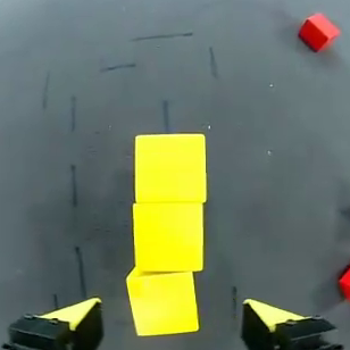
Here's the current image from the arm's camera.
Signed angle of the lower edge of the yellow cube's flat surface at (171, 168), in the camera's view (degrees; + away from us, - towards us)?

-10

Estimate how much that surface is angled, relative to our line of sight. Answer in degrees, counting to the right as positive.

1

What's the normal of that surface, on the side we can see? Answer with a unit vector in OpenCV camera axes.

(0.03, -0.14, -0.99)

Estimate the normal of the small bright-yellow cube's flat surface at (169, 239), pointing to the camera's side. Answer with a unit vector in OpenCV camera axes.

(0.02, -0.14, -0.99)

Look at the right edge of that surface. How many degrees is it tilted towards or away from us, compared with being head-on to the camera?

0°

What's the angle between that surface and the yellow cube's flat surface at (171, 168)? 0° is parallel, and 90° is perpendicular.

0°

